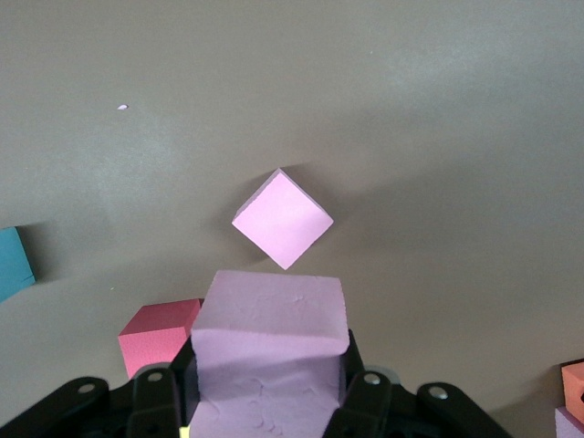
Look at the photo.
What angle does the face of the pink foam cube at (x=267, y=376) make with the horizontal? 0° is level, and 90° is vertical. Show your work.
Normal (right, down, forward): [-0.03, 0.24, -0.97]
Up: [0.06, 0.21, -0.98]
Result: 5 degrees

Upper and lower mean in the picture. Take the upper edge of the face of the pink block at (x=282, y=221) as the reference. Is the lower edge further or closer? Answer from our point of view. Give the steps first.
Normal (right, down, forward): [0.05, 0.22, -0.98]
Result: further

